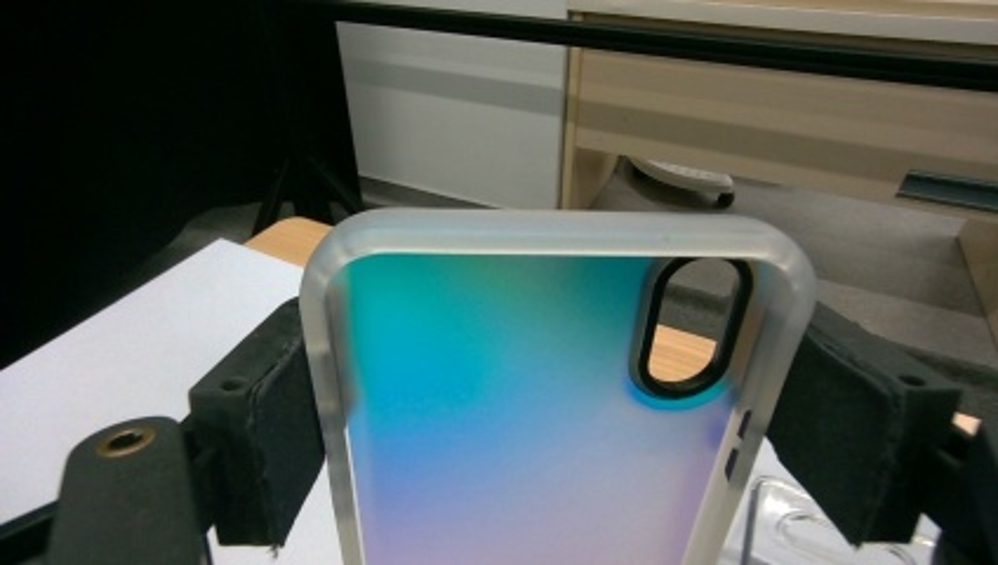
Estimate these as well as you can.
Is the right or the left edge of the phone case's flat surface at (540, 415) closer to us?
left

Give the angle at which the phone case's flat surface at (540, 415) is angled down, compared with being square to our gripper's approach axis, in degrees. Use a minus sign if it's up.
8

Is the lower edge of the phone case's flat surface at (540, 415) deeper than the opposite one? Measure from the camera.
yes

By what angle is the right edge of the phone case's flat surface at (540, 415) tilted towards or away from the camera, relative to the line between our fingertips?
4° away

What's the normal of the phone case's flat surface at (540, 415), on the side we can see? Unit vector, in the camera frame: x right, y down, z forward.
x=0.07, y=0.44, z=-0.90

